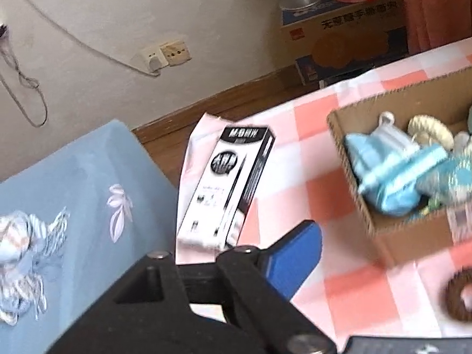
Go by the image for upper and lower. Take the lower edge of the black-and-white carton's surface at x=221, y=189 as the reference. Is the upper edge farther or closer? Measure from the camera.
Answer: Farther.
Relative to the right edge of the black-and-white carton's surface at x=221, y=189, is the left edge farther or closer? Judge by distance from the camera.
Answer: Farther.
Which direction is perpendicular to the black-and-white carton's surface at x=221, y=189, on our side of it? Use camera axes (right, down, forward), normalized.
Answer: (-0.44, -0.57, -0.70)
